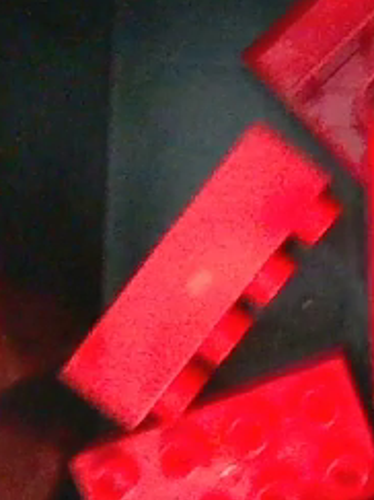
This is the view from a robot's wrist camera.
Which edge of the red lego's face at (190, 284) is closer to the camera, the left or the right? right
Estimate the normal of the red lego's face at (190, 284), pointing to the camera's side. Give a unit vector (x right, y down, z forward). (-0.17, 0.03, -0.98)
